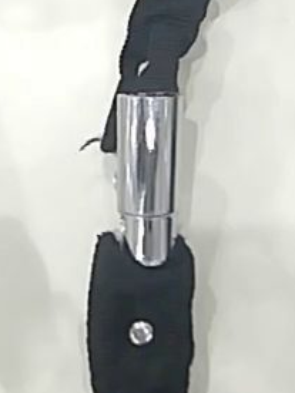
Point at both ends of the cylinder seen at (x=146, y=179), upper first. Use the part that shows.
(x=145, y=92) and (x=148, y=267)
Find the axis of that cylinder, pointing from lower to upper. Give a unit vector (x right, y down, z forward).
(-0.01, -1.00, -0.10)
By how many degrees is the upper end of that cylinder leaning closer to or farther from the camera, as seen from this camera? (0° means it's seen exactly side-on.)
closer by 4 deg
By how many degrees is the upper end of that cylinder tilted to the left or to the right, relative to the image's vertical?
left by 1 deg
